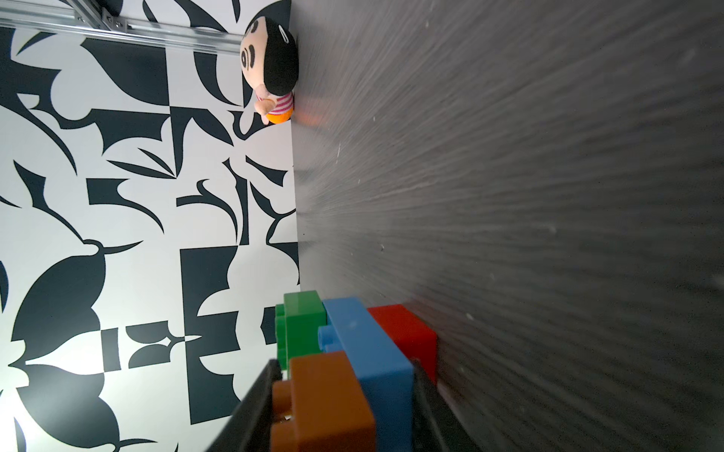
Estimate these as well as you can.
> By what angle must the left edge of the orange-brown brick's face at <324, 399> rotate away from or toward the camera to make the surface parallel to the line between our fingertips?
Turn it 2° toward the camera.
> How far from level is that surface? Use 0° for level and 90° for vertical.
89°.
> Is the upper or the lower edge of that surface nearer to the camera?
The lower edge.
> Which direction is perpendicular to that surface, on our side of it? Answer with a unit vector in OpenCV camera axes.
[-0.02, -0.99, -0.16]
